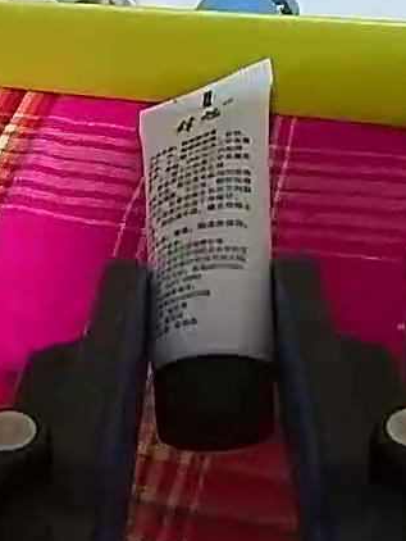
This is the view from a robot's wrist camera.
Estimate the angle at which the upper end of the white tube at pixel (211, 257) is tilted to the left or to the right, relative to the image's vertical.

1 deg left

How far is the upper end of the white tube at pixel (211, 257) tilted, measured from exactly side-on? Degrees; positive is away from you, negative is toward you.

35

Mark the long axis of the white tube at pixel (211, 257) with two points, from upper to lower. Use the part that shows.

(208, 62) and (213, 452)

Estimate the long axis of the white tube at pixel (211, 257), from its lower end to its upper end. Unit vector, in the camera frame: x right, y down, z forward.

x=0.00, y=-0.85, z=0.53

